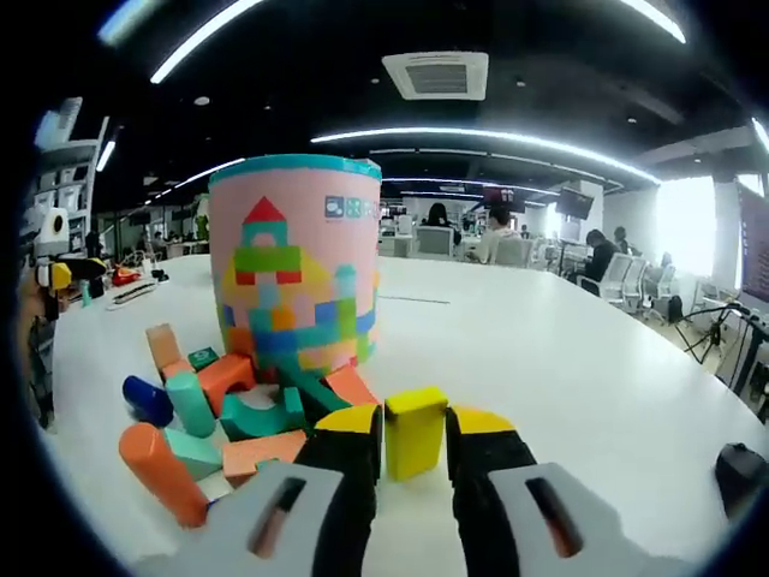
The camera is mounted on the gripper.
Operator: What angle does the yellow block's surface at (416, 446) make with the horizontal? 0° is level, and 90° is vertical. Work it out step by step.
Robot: Normal (right, down, forward): (0.35, 0.27, -0.90)
Up: (0.01, -0.97, -0.24)
Result: 88 degrees.
